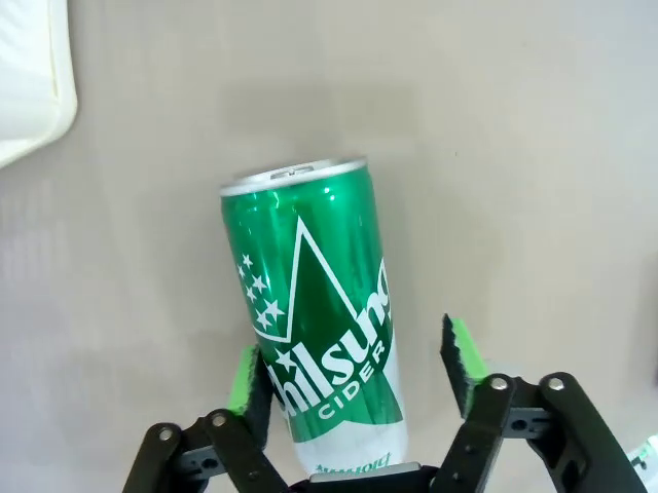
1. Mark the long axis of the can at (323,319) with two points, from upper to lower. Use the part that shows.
(293,165) and (356,473)
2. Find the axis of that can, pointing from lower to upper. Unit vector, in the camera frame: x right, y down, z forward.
x=-0.18, y=-0.96, z=-0.21
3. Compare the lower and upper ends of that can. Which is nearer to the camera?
the upper end
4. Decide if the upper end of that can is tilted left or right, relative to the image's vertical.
left
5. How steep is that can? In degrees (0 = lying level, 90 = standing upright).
3°
